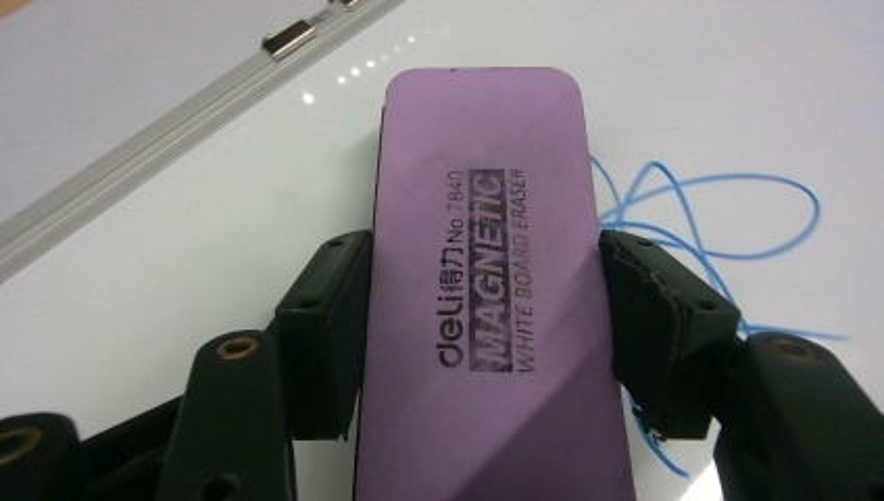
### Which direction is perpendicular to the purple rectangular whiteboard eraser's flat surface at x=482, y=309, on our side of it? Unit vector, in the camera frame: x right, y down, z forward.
(-0.02, -0.37, -0.93)

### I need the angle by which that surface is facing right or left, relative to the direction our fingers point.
left by 2 deg

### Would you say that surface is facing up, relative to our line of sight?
yes

